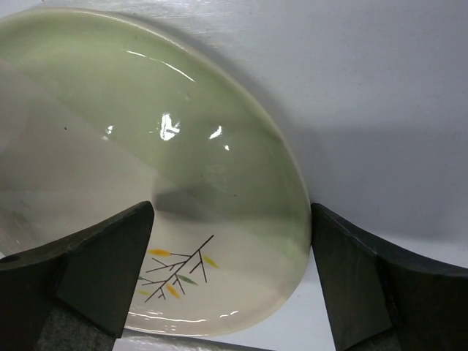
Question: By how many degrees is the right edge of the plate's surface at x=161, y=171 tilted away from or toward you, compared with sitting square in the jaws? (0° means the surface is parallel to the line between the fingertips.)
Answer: Toward me by 7°

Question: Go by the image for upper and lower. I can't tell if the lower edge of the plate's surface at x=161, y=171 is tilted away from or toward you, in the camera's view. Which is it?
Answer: Away from me

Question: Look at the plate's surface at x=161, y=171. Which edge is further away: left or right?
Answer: The left edge

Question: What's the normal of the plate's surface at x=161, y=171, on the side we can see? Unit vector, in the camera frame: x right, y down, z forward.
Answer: (-0.16, 0.48, -0.86)

